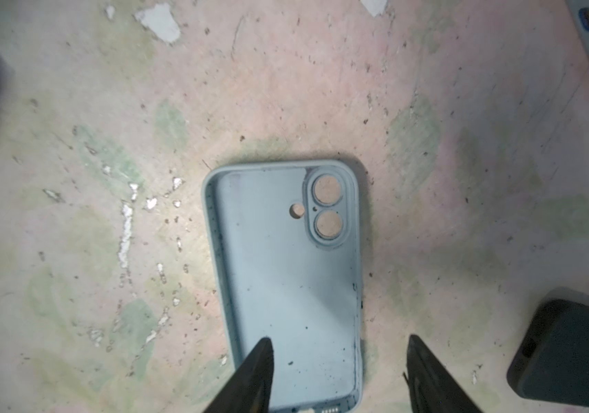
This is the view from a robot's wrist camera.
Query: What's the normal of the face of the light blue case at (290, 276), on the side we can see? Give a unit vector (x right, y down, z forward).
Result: [-0.03, 0.20, -0.98]
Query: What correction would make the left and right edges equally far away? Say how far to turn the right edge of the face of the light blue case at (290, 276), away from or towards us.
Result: turn it away from us by 2°
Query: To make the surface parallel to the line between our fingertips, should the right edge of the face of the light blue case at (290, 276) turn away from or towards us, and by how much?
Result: turn it towards us by 7°
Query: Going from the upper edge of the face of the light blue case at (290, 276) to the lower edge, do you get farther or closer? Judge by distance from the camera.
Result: farther
